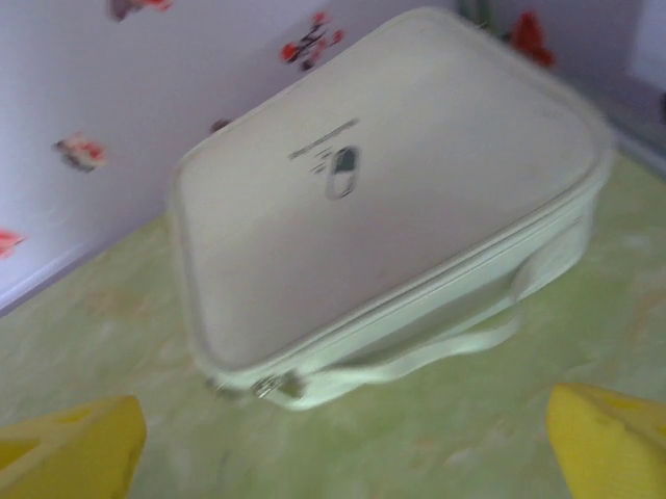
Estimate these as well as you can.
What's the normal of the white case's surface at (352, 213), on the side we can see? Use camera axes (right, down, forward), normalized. x=-0.39, y=-0.50, z=-0.77
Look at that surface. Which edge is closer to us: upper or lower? Lower
